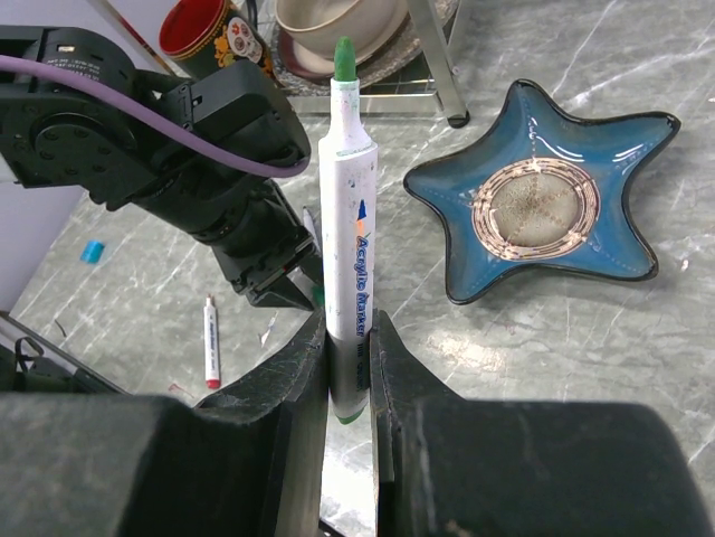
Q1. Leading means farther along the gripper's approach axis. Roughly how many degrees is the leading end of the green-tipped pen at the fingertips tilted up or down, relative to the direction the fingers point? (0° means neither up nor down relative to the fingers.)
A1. up by 72 deg

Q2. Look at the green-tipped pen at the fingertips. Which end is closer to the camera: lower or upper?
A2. upper

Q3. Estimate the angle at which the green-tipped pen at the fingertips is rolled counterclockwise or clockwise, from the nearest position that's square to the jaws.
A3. clockwise by 1 deg

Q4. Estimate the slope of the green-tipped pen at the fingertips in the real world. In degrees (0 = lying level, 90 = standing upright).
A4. 50 deg

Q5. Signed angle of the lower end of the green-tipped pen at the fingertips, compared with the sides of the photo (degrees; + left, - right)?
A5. 0

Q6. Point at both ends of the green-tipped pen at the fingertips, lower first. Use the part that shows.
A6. (349, 422) and (346, 37)

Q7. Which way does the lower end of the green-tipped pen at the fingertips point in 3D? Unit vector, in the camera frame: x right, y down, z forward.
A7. [-0.01, 0.84, 0.54]

